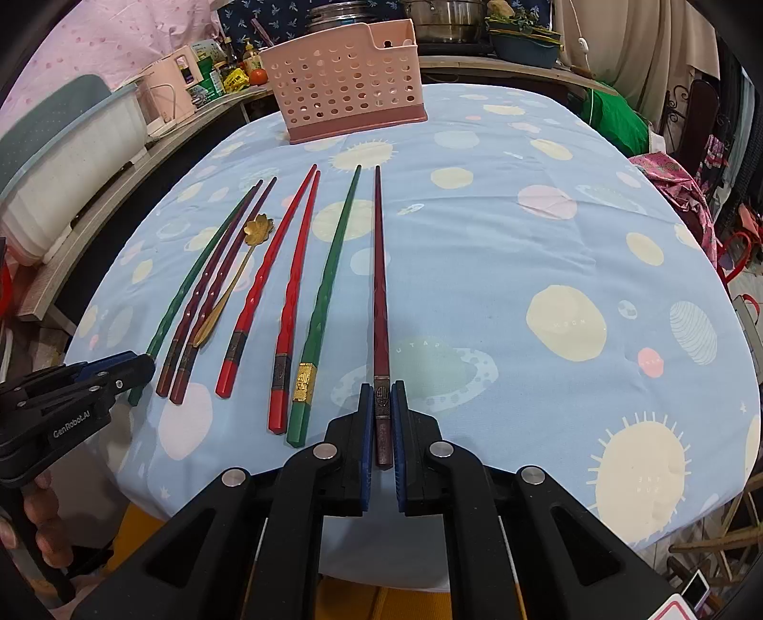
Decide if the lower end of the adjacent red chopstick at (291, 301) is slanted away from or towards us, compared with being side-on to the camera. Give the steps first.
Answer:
Ends: lower (276, 434); upper (318, 170)
Axis, upper to lower (right, down, forward): x=0.06, y=0.80, z=-0.60
Result: Towards us
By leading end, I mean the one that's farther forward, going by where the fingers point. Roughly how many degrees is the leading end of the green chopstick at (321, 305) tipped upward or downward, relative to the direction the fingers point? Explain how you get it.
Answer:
Ends: upper (360, 165); lower (293, 447)
Axis, lower to upper (right, down, forward): x=0.07, y=-0.81, z=0.59
Fingers: x=0.00, y=-0.22, z=0.98
Result: 41° upward
